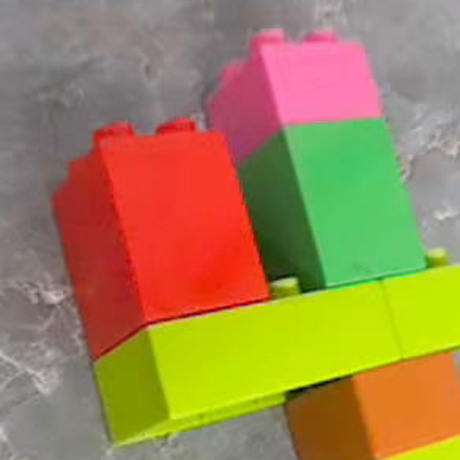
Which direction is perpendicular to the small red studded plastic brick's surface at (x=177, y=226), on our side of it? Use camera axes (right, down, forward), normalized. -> [0.45, -0.32, -0.83]
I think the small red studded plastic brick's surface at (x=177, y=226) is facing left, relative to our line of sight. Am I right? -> No.
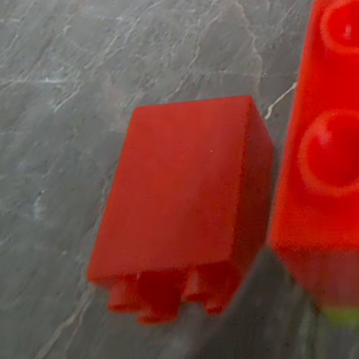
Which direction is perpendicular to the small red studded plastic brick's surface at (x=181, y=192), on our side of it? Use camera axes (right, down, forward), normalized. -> [-0.34, -0.36, -0.87]
